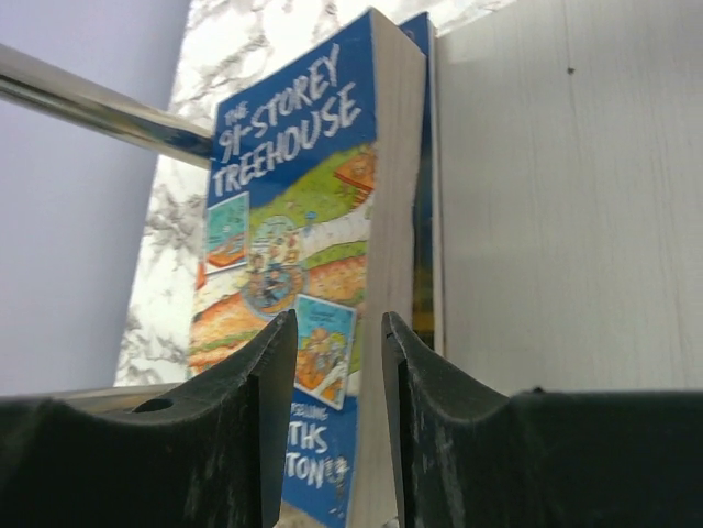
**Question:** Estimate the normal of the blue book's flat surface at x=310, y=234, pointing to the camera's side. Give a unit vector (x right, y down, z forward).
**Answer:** x=-0.67, y=-0.10, z=-0.73

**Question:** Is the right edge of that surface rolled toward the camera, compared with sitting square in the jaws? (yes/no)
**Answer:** yes

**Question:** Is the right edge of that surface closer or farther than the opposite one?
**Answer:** closer

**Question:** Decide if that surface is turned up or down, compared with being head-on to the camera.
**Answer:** up

